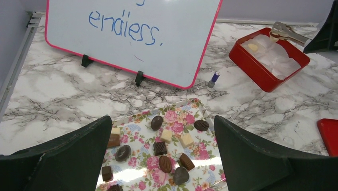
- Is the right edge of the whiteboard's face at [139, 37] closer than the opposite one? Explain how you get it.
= Normal (right, down, forward): x=-0.15, y=0.24, z=-0.96
Result: yes
